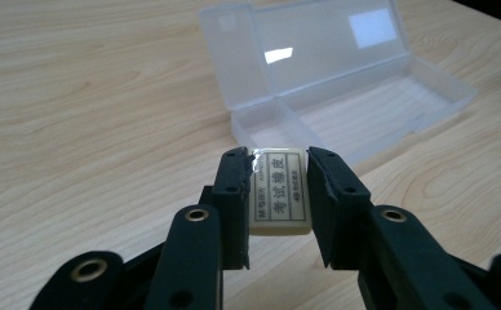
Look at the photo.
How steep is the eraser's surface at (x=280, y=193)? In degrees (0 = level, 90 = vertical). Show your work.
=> Normal (right, down, forward): [0.11, -0.56, -0.82]
Up: [0.07, -0.66, -0.75]
Result: 7 deg
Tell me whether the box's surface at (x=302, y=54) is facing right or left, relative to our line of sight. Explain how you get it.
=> Normal (right, down, forward): [0.44, 0.00, -0.90]
Result: right
